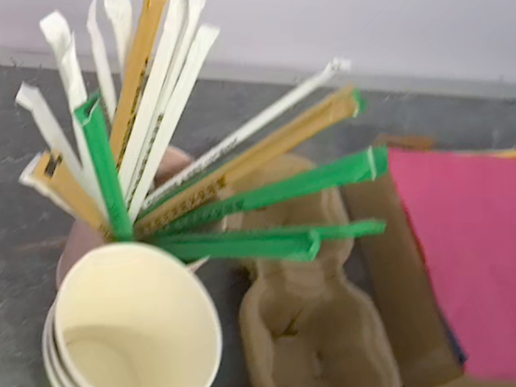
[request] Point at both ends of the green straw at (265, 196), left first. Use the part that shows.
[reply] (159, 228) and (389, 158)
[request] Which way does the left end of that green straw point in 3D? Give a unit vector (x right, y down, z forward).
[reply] (-0.81, 0.25, 0.54)
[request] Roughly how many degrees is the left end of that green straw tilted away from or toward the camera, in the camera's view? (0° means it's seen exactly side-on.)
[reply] 33 deg away
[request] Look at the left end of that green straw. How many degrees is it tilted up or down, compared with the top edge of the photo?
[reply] 17 deg down
